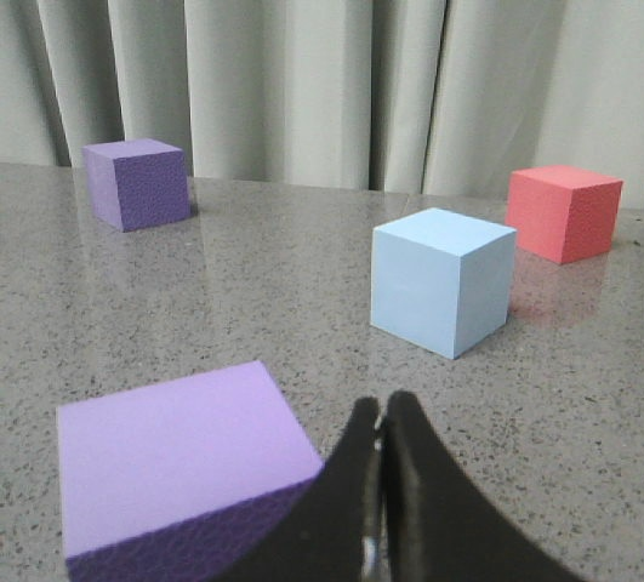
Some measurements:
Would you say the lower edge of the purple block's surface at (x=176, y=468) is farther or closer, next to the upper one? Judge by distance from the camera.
closer
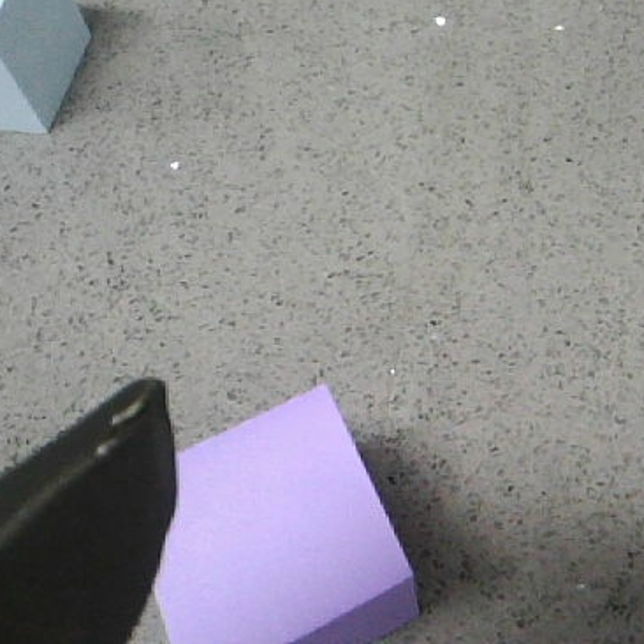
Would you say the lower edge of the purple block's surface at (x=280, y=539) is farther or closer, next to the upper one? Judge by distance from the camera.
closer
